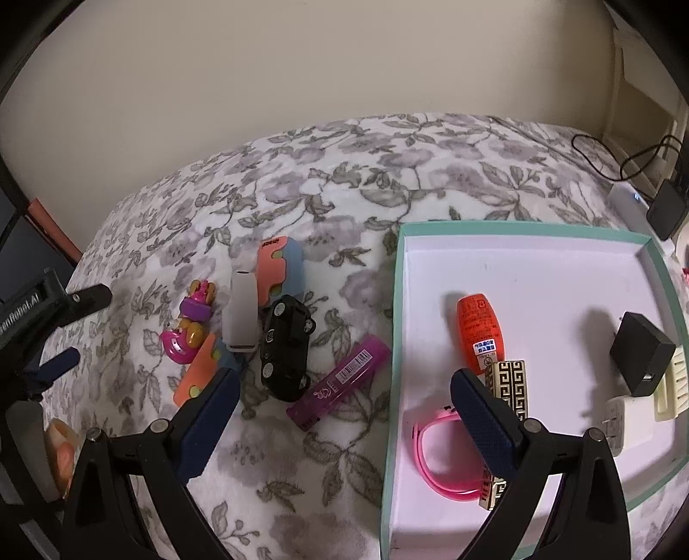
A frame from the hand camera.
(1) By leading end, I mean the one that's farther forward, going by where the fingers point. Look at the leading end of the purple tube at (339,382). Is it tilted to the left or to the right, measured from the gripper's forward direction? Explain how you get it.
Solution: Ends: right (382,341); left (294,422)
Axis, left to right (right, down, forward): [0.72, -0.64, 0.25]
Fingers: [-0.01, -0.20, 0.98]
Result: Right
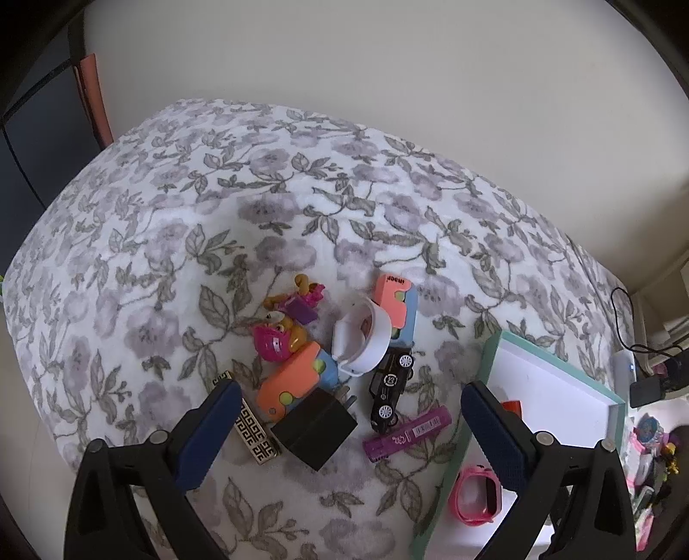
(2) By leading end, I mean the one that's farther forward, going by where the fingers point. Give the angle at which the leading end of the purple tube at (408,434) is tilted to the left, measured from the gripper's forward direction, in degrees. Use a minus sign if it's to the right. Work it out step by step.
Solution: Ends: right (449,412); left (366,454)
Axis, left to right (right, down, forward): [0.92, -0.28, 0.28]
Fingers: [0.01, -0.18, 0.98]
Result: -70
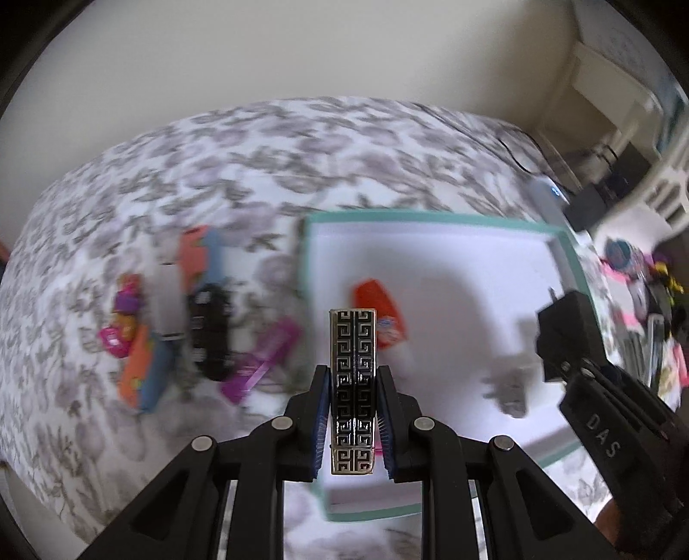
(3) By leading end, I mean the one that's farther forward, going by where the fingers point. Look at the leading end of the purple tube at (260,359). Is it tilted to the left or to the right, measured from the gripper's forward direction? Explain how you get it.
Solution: Ends: upper (294,321); lower (227,397)
Axis, lower to upper (right, down, forward): [0.62, -0.68, 0.40]
Fingers: [0.01, -0.18, 0.98]
Result: Right
